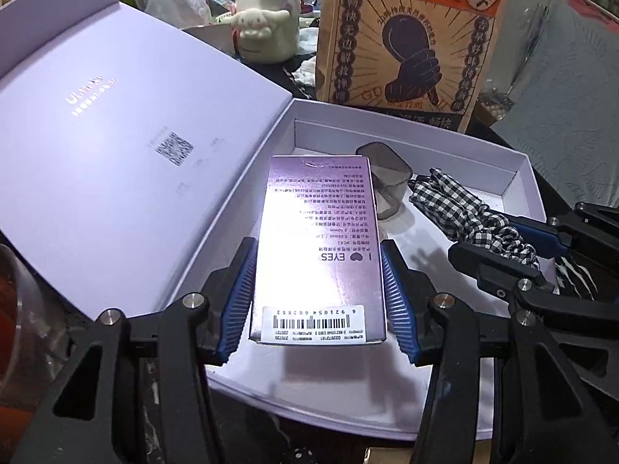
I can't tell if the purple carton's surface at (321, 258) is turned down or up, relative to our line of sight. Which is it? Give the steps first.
Normal (right, down, forward): (0.00, -0.45, -0.89)
Result: up
